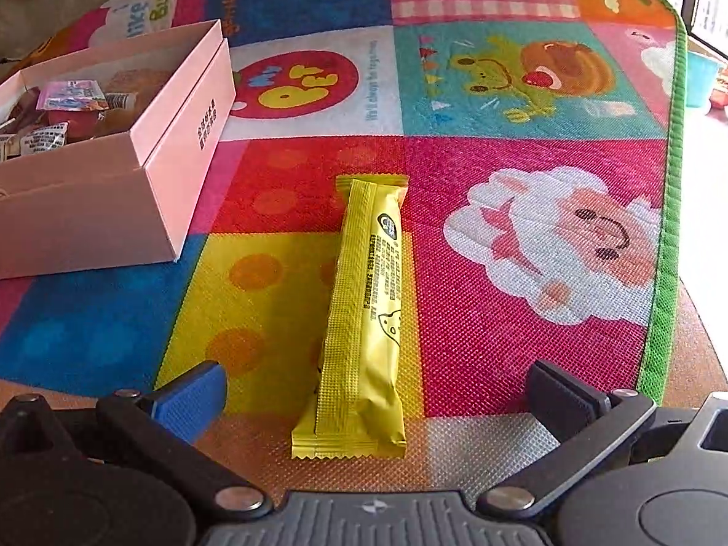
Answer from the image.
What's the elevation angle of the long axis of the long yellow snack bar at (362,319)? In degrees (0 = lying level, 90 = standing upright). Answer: 3 deg
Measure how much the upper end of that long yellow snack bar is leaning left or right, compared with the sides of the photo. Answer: 5 deg right
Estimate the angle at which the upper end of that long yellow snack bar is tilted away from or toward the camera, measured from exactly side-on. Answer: 40 deg away from the camera
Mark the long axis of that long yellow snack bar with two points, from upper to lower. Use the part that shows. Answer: (375,172) and (350,465)
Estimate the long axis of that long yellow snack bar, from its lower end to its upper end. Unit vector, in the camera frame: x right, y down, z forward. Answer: (0.07, -0.75, 0.66)
